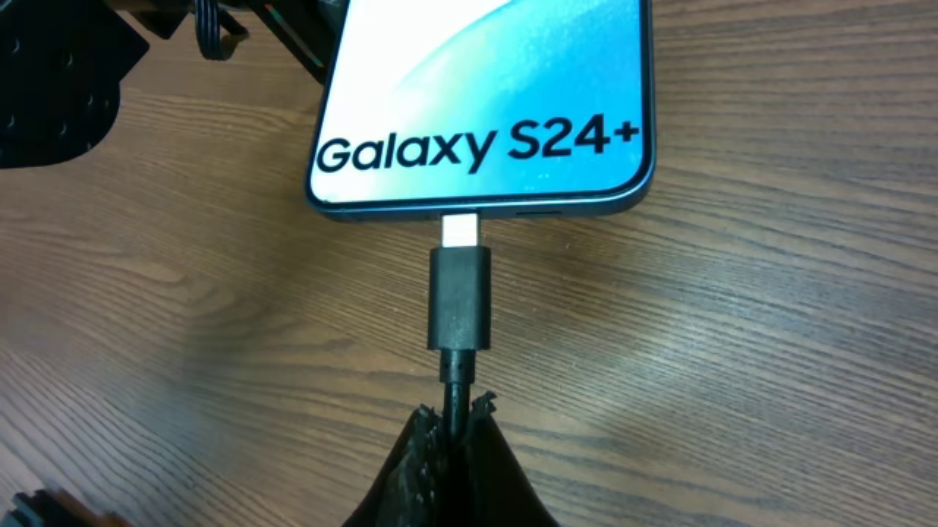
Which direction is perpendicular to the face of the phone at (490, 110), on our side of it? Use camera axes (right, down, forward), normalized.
[-0.26, -0.27, -0.93]
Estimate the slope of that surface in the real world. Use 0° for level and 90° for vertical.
6°
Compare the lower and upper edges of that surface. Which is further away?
upper
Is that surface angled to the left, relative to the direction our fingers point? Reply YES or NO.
YES
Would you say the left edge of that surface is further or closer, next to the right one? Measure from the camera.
further
